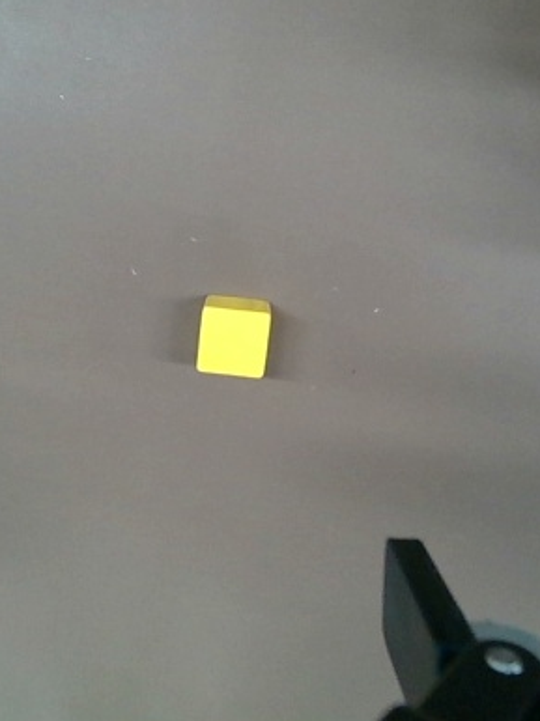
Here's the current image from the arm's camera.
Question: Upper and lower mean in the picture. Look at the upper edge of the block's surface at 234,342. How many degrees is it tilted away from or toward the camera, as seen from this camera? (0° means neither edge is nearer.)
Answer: toward the camera by 13 degrees

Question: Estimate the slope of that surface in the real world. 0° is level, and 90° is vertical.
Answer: 2 degrees

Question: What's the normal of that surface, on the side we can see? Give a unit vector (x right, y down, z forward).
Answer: (0.02, 0.25, -0.97)

